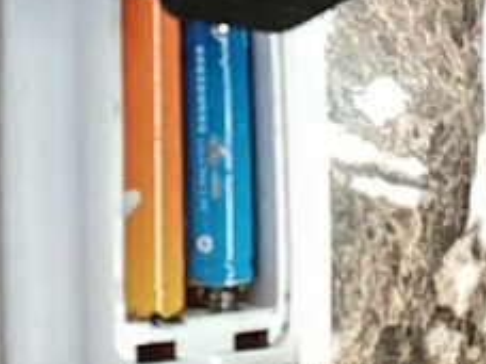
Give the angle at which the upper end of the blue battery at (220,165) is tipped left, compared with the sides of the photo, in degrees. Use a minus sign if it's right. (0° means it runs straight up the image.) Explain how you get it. Ends: upper (216,23); lower (221,307)
Result: 1
